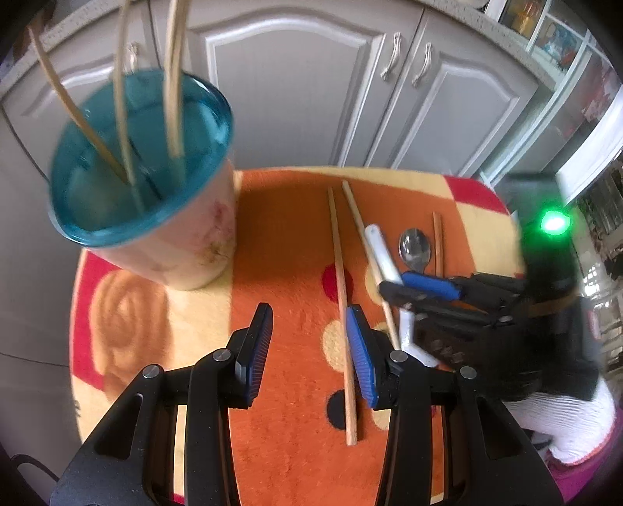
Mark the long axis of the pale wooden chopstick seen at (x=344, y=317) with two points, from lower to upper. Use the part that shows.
(x=351, y=445) and (x=329, y=188)
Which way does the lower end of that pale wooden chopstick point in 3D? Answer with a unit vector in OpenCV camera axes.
x=0.06, y=0.91, z=-0.40
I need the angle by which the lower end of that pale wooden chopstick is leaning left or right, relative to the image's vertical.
5° right.
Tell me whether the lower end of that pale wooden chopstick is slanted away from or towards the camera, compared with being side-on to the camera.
Towards the camera.
